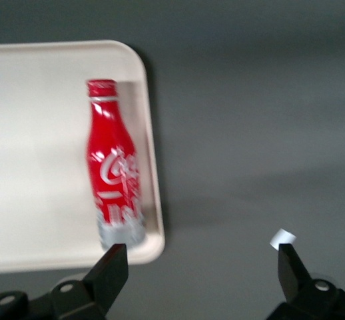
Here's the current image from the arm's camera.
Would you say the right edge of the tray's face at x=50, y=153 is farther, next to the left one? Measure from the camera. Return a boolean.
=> false
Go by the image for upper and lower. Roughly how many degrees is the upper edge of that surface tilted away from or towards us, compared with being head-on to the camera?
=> 14° towards us
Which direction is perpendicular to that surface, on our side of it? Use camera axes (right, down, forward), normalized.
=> x=-0.12, y=0.24, z=-0.96
